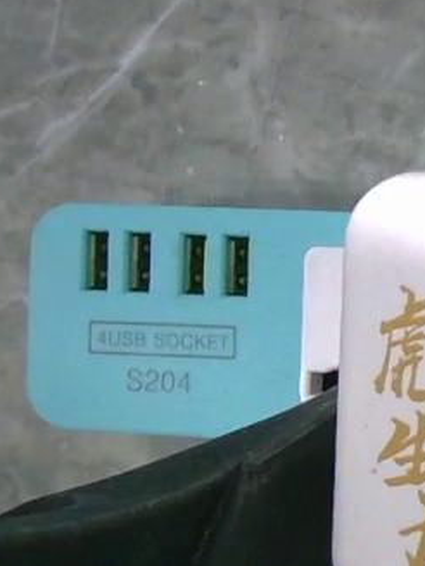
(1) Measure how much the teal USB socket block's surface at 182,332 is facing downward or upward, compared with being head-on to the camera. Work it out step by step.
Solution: Normal (right, down, forward): x=-0.58, y=0.00, z=-0.81
Result: Down by 4°
